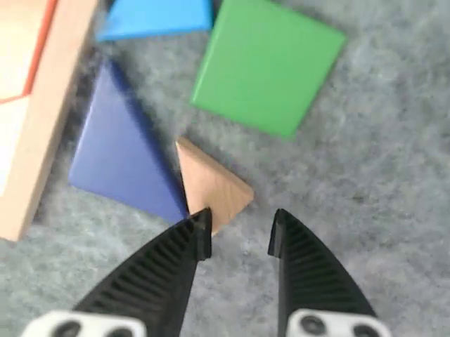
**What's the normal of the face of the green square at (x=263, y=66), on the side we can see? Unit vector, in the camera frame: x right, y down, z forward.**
x=-0.04, y=0.49, z=-0.87

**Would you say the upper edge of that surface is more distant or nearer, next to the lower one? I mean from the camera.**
nearer

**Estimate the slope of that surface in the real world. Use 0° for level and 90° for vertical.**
3°

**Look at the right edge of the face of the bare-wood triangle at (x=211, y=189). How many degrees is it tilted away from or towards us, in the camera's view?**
towards by 6°

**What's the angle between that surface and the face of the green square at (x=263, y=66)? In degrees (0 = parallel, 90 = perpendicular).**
3°

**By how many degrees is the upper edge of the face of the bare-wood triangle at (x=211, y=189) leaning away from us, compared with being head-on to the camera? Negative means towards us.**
-30

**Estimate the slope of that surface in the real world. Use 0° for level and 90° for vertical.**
1°

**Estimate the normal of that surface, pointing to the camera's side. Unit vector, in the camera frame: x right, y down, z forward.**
x=-0.06, y=0.44, z=-0.89

